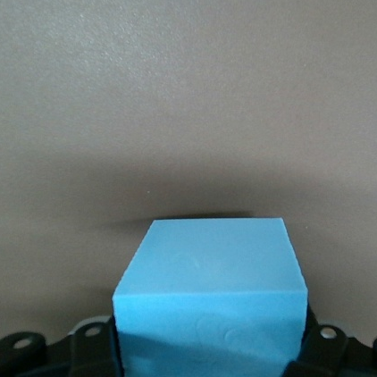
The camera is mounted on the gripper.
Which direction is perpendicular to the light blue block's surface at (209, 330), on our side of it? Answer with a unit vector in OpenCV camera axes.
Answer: x=-0.09, y=0.27, z=-0.96
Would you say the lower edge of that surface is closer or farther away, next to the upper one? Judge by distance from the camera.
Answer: farther away
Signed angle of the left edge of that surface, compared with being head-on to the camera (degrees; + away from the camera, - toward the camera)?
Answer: 2
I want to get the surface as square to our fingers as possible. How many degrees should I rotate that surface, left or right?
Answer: turn it left by 3°
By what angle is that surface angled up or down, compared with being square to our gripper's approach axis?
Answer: down by 7°
